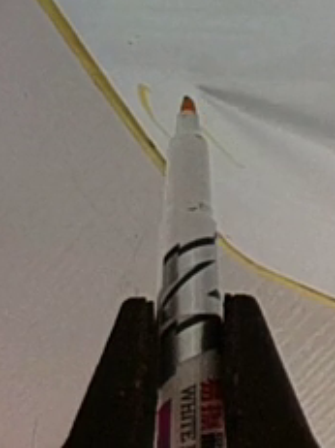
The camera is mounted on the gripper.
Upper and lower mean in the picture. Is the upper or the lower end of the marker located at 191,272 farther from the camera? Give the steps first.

Ends: lower 194,447; upper 189,97
Axis, upper to lower (right, down, forward): x=-0.02, y=0.69, z=-0.72
Result: upper

